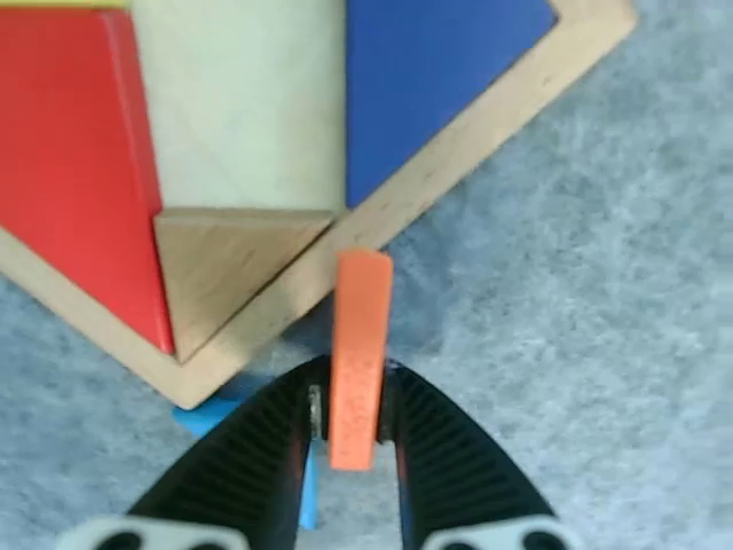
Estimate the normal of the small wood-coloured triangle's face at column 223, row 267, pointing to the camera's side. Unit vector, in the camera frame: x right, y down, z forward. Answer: [-0.03, 0.41, -0.91]
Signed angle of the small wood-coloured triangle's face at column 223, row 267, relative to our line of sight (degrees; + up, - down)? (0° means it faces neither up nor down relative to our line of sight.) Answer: -24
